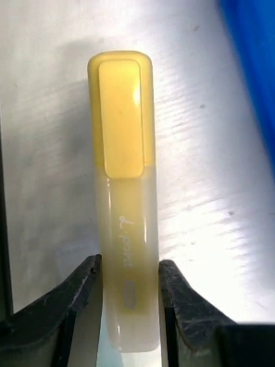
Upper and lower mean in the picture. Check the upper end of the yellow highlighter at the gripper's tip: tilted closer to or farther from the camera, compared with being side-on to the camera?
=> closer
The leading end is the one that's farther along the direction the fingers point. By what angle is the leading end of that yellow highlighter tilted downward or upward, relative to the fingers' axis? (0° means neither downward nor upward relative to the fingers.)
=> 58 degrees up
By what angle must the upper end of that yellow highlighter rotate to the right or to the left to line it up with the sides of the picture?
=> turn it 2 degrees right
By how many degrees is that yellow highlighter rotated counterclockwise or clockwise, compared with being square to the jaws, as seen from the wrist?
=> 1 degree CCW
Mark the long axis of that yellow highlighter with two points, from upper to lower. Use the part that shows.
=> (120, 51) and (132, 352)
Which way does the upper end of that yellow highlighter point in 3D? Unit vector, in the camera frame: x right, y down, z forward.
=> [-0.03, -0.98, -0.21]
